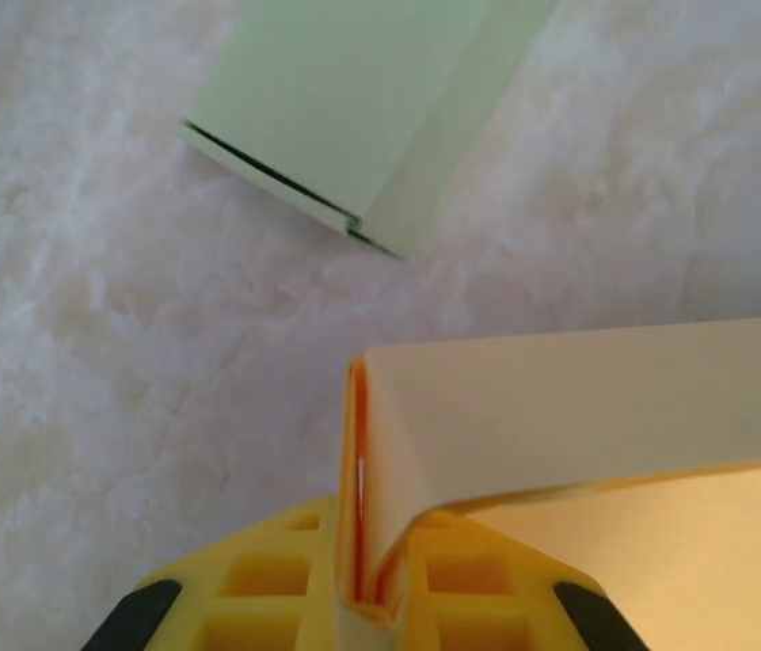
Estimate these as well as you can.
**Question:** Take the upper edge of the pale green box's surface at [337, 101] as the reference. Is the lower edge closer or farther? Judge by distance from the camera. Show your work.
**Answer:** Normal (right, down, forward): x=-0.37, y=-0.11, z=-0.92
Result: closer

